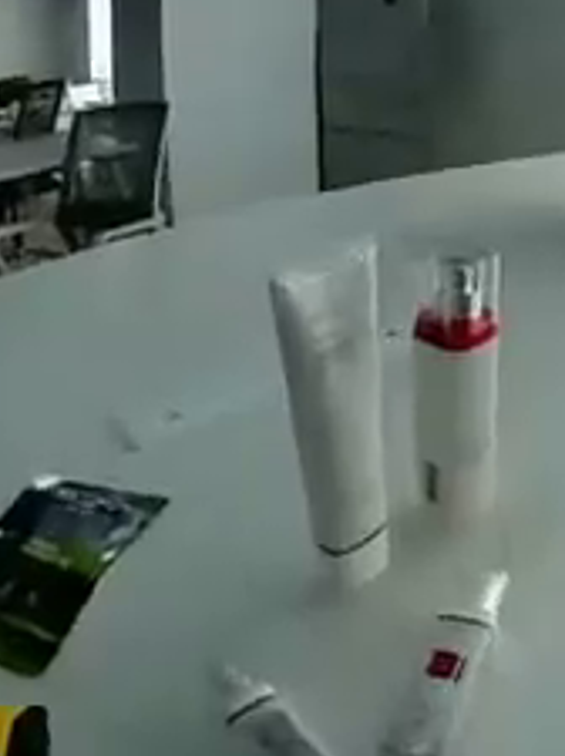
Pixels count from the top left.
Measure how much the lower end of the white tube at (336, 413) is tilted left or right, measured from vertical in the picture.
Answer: 7 degrees right
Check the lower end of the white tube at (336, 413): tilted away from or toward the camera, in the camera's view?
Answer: away from the camera
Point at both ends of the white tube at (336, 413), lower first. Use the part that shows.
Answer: (359, 582) and (320, 243)
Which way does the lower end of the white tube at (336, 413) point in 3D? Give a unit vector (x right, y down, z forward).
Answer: (0.13, 0.90, 0.42)
